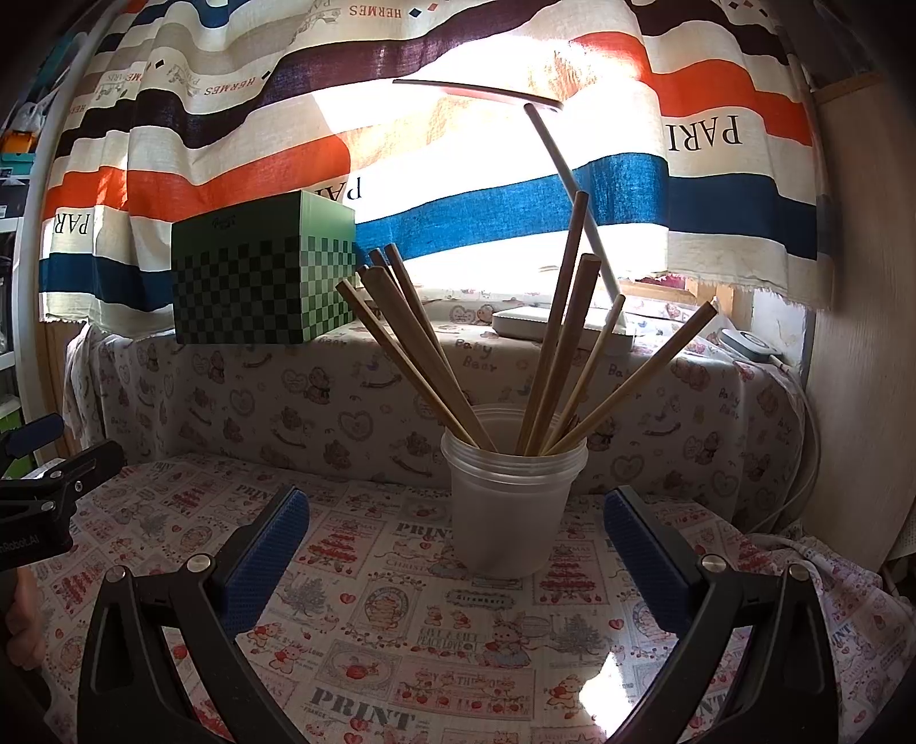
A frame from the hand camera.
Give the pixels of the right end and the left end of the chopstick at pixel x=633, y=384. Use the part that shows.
x=712, y=306 and x=547, y=457
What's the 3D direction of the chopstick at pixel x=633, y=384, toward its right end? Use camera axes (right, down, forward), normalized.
[0.47, -0.64, -0.61]
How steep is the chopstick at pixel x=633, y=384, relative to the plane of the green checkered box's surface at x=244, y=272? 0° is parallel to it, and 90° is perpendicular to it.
21°.
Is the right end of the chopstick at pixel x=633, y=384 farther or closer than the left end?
Closer.
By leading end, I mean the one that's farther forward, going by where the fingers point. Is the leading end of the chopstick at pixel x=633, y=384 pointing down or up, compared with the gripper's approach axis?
Down.
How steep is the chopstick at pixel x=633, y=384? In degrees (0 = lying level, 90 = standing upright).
52°.
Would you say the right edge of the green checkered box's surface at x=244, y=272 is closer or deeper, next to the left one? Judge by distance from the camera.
Closer.
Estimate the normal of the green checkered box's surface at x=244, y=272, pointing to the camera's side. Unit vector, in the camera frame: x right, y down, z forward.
[-0.08, 0.30, -0.95]
